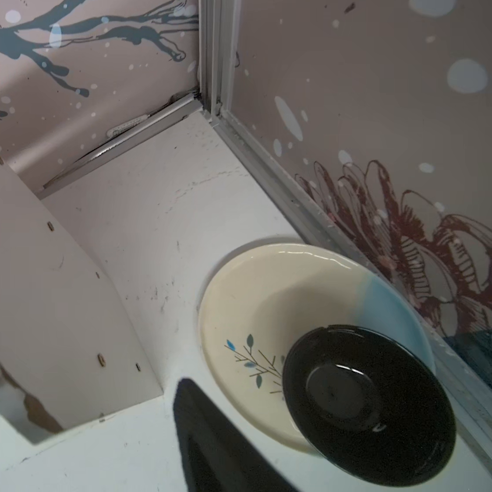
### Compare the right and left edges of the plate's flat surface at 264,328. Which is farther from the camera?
the right edge

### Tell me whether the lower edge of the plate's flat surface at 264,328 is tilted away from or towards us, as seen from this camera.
towards us

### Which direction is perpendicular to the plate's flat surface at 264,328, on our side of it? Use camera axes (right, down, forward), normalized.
x=0.16, y=-0.37, z=-0.92

